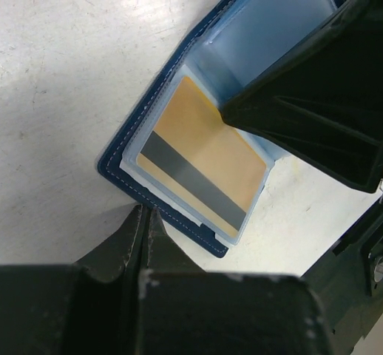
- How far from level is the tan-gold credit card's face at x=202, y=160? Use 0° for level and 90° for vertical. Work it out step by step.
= Normal (right, down, forward): x=0.64, y=0.06, z=-0.76
Up: x=0.61, y=0.16, z=-0.78
Result: 6°.
